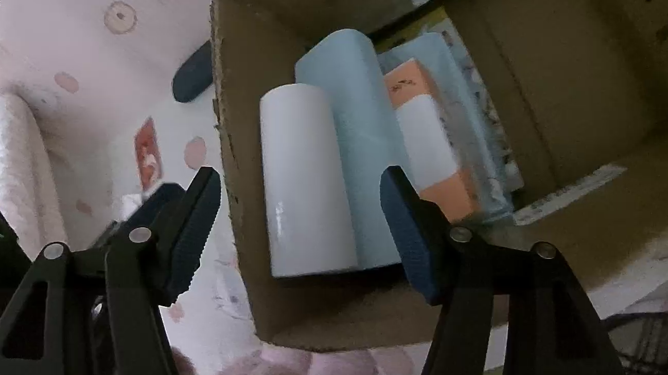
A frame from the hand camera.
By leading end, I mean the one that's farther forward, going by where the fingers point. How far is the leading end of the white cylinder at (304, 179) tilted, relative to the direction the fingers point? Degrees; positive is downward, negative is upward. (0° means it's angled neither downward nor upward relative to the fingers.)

-45

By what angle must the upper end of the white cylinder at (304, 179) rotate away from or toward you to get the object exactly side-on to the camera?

turn it 15° toward me

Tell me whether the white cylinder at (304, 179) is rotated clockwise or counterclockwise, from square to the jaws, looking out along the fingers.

counterclockwise

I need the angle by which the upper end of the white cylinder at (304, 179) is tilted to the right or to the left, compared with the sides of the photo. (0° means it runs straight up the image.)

8° to the left

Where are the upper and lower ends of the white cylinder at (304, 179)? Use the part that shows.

(292, 84) and (318, 274)

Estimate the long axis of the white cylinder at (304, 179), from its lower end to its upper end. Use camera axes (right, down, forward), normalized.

[-0.16, -0.97, 0.20]

